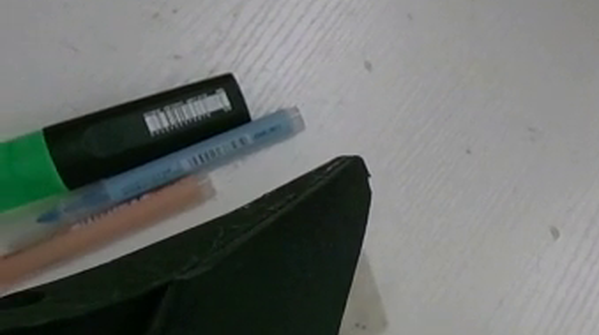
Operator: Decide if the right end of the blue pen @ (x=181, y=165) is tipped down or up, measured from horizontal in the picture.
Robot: Up
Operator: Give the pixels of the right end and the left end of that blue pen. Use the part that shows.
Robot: (x=301, y=117) and (x=38, y=222)
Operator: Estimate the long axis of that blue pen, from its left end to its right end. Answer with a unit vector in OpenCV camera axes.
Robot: (0.92, -0.40, 0.01)
